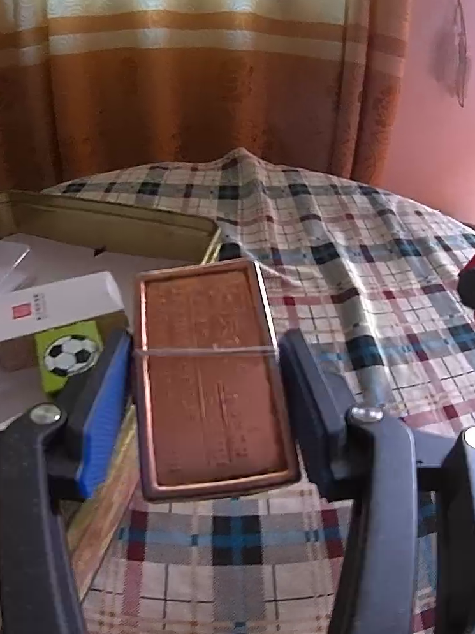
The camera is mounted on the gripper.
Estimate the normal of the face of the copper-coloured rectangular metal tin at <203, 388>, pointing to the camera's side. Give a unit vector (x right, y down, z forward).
(-0.01, -0.51, -0.86)

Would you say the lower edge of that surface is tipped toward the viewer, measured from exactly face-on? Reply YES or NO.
YES

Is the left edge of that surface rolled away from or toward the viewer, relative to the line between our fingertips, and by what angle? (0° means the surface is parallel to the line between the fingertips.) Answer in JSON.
{"direction": "away", "degrees": 5}

